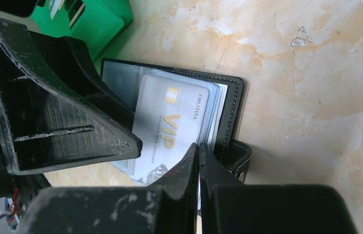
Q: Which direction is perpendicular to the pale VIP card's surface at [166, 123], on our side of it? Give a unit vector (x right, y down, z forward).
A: [-0.51, 0.01, -0.86]
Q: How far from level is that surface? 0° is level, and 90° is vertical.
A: 10°
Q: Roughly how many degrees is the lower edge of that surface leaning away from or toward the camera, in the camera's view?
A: 2° away
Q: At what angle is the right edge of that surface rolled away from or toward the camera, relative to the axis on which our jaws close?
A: 25° toward
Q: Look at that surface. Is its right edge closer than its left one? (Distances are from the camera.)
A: Yes
